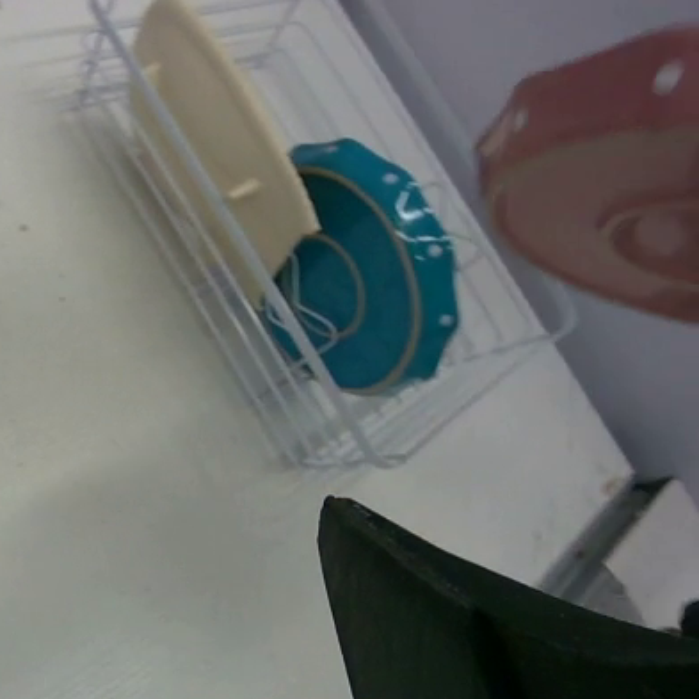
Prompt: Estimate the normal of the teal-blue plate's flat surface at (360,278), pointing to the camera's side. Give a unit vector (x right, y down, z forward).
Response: x=-0.66, y=0.32, z=-0.68

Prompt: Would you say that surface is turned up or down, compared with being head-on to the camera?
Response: Down

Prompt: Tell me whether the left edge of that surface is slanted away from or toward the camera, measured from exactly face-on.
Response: Away

